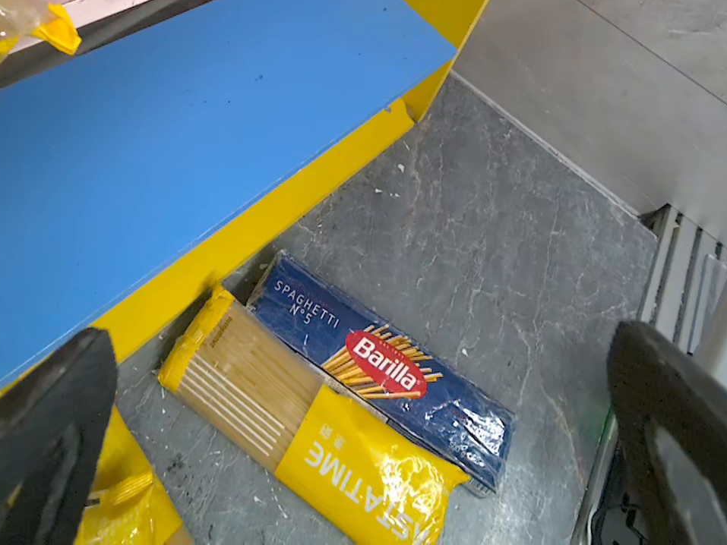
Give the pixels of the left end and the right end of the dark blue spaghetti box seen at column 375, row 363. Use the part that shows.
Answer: column 261, row 278 and column 507, row 462
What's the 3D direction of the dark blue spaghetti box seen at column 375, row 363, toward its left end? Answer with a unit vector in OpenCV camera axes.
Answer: (-0.85, -0.53, -0.03)
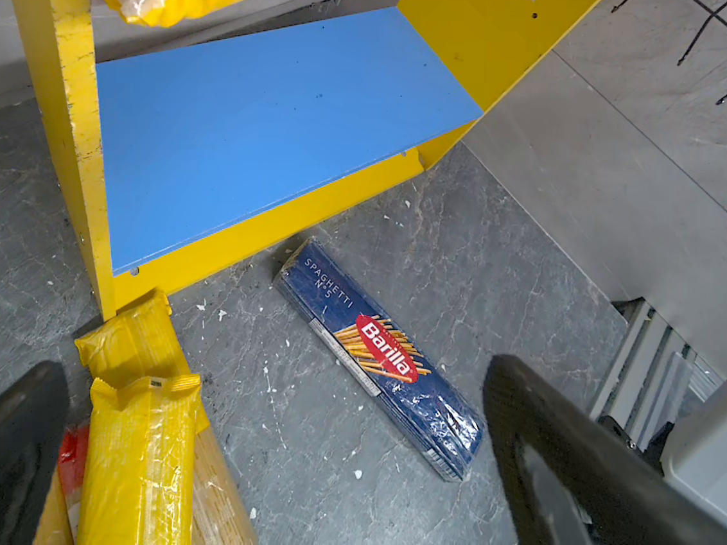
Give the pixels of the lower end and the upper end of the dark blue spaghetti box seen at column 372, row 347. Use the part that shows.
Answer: column 476, row 461 and column 290, row 257
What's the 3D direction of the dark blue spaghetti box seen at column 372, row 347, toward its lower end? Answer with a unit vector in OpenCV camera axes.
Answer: (0.72, 0.69, 0.08)
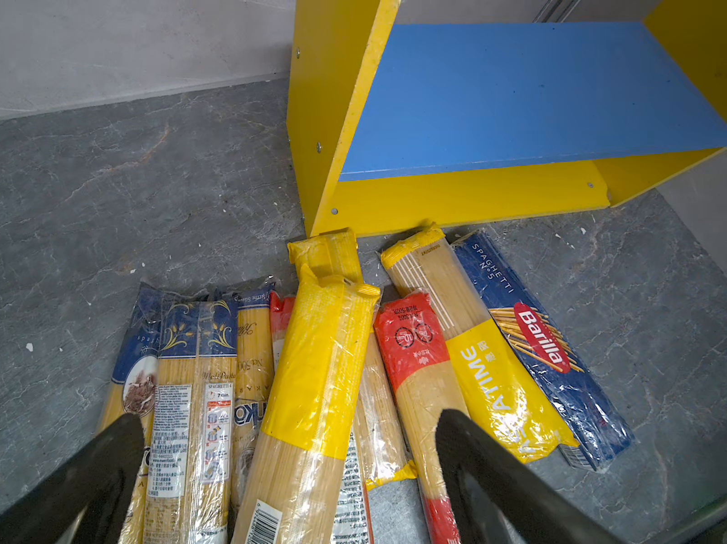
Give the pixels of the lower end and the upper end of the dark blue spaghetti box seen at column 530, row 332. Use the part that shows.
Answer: column 625, row 466 and column 463, row 237
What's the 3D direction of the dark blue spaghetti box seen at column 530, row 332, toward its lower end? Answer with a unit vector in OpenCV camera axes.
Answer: (0.49, 0.85, -0.18)
